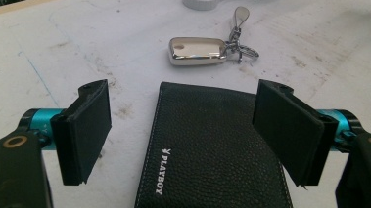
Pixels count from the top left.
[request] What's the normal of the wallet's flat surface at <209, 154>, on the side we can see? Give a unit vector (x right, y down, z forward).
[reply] (0.10, -0.62, -0.78)
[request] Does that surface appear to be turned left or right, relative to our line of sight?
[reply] Right.
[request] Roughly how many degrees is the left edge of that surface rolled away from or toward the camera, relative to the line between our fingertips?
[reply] 1 degree toward.
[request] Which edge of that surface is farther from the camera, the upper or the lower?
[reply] Upper.
